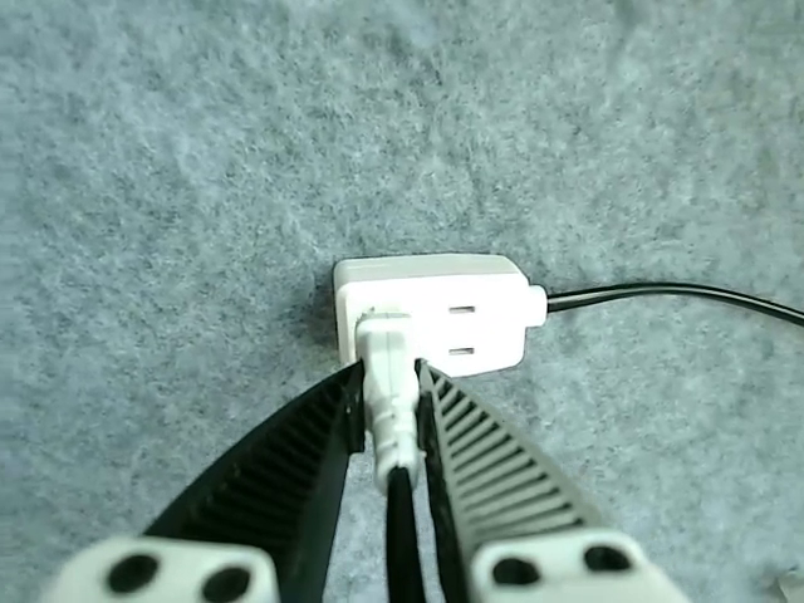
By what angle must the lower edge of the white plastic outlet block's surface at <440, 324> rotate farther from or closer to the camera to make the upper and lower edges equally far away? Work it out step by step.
Normal (right, down, forward): x=0.15, y=0.40, z=-0.90
Result: Turn it 27° closer to the camera
